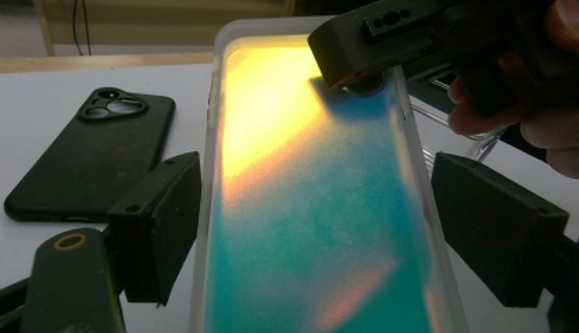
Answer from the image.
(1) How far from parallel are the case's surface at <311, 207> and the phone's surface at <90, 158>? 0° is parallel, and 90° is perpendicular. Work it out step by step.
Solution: Normal (right, down, forward): x=-0.03, y=-0.36, z=-0.93
Other normal: x=0.19, y=-0.78, z=-0.60
Result: 34°
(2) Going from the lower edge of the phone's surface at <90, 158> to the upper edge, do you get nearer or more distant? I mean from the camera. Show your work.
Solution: Normal (right, down, forward): x=0.19, y=-0.78, z=-0.60
Result: more distant
